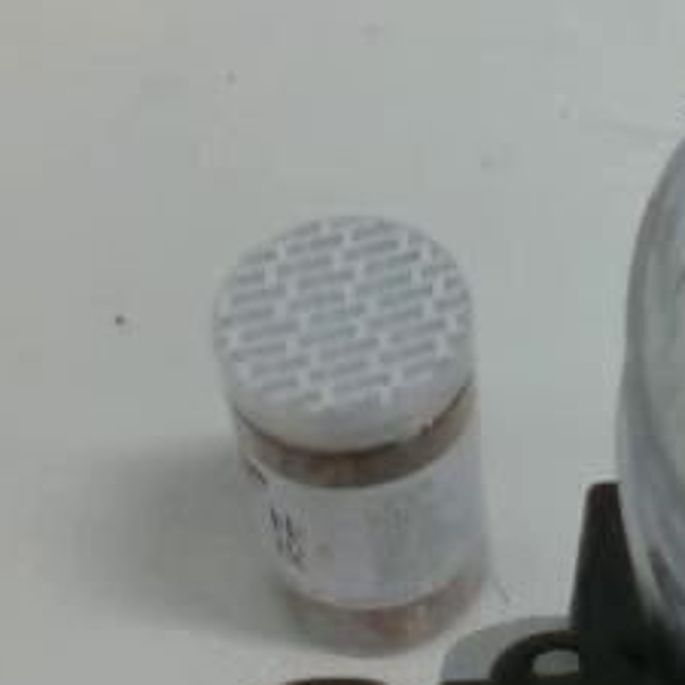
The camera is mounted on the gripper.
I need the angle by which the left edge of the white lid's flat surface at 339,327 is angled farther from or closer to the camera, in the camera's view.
7° farther
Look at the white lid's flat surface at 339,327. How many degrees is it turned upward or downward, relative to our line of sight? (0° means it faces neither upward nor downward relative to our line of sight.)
38° up
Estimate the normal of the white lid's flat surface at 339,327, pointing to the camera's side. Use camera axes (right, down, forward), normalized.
(-0.10, -0.61, -0.79)
